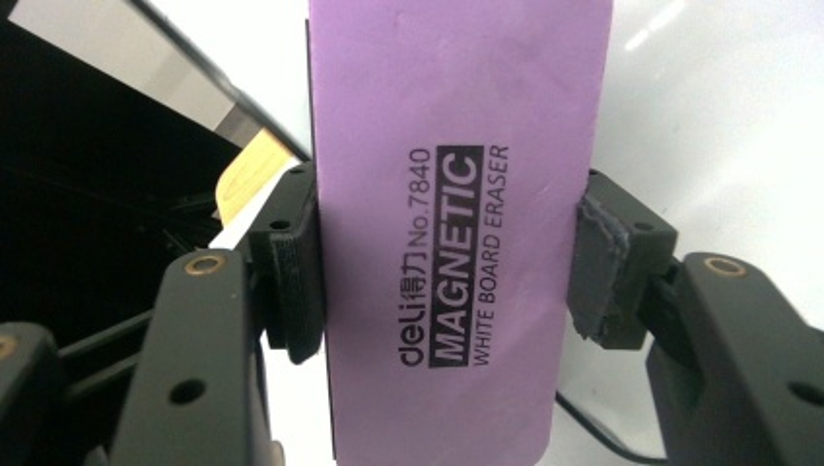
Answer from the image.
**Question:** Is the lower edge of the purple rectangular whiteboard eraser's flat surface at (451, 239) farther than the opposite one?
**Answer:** yes

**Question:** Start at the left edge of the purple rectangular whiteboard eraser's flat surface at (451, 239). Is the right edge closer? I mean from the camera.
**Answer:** no

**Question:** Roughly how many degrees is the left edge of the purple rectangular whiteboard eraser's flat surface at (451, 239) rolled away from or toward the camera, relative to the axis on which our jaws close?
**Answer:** toward by 4 deg

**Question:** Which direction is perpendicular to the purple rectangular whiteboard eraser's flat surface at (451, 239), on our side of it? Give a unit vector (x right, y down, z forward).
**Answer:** (0.07, 0.27, -0.96)

